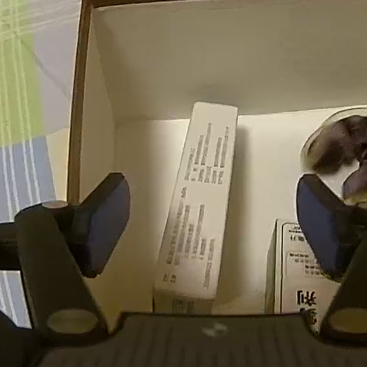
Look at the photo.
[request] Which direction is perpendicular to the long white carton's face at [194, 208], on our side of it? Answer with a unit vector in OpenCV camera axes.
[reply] x=0.01, y=-0.65, z=-0.76
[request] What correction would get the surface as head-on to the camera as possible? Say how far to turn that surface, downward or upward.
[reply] Turn it downward by 38 degrees
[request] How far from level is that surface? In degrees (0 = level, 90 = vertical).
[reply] 15 degrees
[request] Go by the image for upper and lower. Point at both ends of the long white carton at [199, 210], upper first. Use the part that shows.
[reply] [216, 103] and [181, 316]
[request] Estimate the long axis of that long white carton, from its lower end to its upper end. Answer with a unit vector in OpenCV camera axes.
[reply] x=0.15, y=-0.75, z=0.65
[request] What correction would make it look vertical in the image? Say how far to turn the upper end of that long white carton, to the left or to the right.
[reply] Turn it to the left by 9 degrees
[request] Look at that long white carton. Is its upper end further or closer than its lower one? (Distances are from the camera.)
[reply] Further
